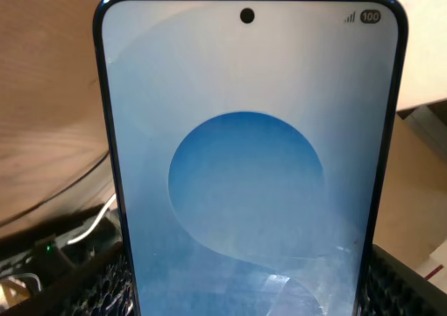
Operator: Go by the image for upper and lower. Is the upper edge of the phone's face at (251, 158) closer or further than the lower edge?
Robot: Closer
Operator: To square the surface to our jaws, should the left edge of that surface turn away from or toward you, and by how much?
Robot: Turn it 1 degree toward me
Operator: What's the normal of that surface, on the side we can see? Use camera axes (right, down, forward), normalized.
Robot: x=-0.11, y=0.29, z=-0.95
